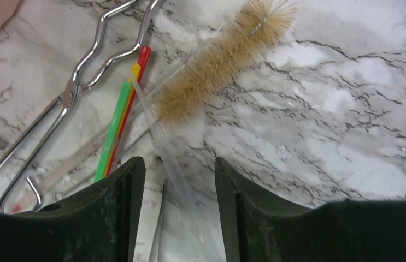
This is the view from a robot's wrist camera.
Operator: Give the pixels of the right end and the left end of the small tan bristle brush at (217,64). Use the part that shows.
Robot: (290,0) and (157,118)
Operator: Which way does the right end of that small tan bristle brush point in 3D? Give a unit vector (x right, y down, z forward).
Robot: x=0.76, y=-0.63, z=-0.16
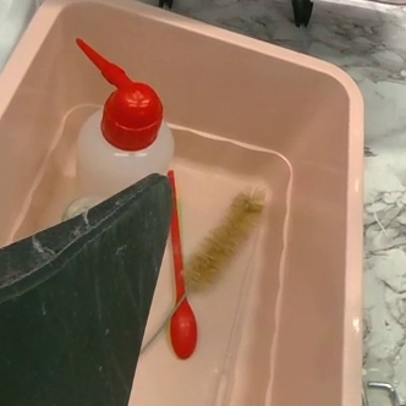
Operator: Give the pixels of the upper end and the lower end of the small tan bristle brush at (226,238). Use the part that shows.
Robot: (260,190) and (189,290)
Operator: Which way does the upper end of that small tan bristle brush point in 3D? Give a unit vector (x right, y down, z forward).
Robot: x=0.56, y=-0.73, z=0.39
